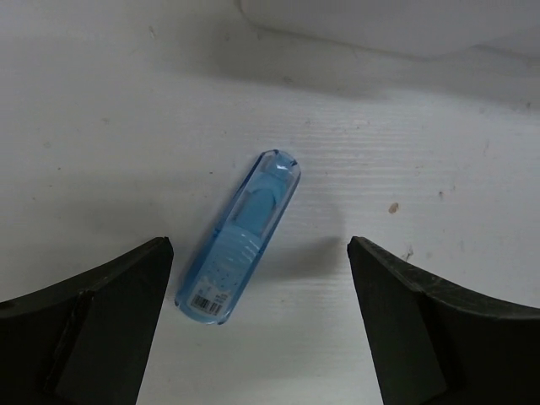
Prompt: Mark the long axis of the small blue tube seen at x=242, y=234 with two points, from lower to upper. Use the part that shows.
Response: x=196, y=321 and x=284, y=152

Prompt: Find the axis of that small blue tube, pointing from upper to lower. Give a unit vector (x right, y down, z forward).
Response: (-0.46, 0.88, 0.12)

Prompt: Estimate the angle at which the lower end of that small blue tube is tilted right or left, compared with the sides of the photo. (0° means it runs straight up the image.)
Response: left by 28 degrees

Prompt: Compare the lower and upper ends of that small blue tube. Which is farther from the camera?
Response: lower

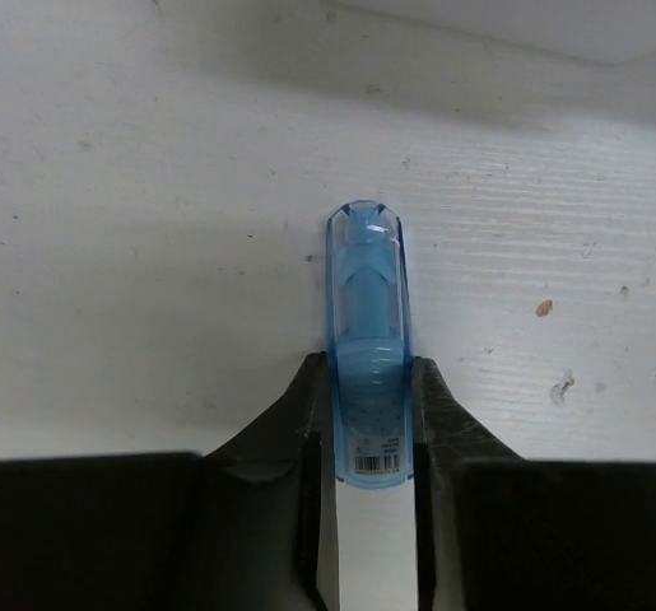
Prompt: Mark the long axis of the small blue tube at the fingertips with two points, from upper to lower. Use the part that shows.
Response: x=363, y=200 and x=377, y=489

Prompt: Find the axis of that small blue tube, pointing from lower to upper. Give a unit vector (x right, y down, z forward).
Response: (-0.05, -1.00, -0.03)

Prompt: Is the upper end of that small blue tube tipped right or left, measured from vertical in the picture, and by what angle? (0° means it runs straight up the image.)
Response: left by 3 degrees

